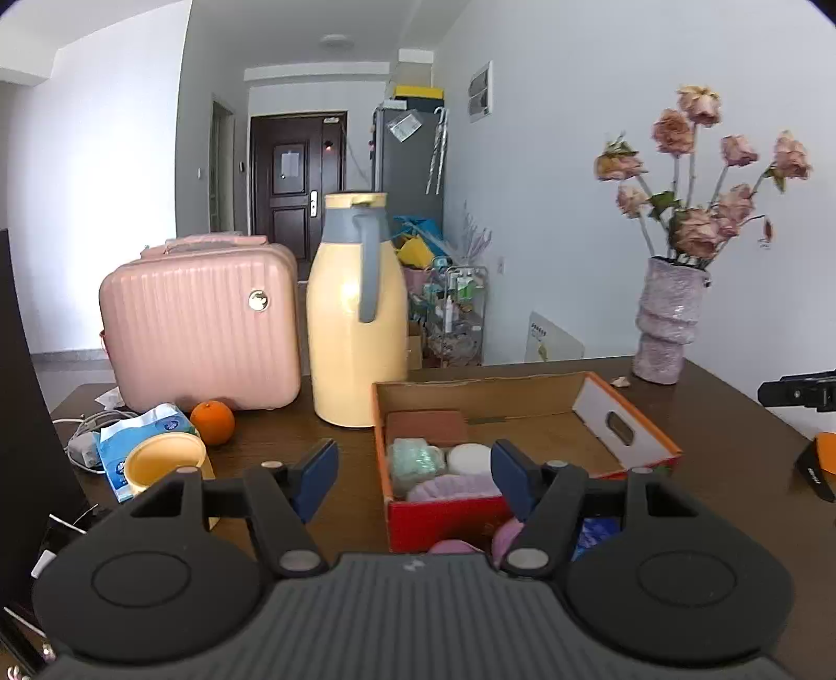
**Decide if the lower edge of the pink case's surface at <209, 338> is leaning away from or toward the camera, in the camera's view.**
Away.

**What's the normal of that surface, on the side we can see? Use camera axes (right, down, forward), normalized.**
x=0.27, y=0.35, z=-0.90

